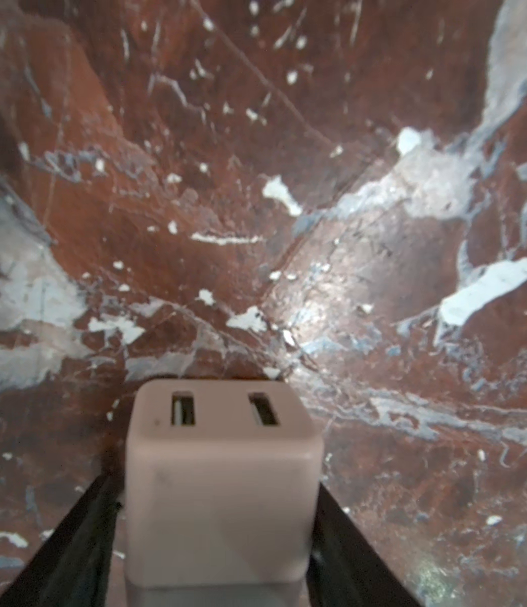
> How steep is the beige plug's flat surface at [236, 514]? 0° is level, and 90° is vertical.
8 deg
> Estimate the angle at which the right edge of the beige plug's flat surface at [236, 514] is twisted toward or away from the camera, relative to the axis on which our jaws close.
Away by 5 deg
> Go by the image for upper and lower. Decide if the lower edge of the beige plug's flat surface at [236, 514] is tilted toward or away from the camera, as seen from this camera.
Away
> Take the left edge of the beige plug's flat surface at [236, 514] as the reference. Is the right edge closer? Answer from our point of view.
No
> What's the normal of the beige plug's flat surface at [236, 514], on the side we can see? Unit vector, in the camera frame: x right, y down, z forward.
(0.25, 0.19, -0.95)
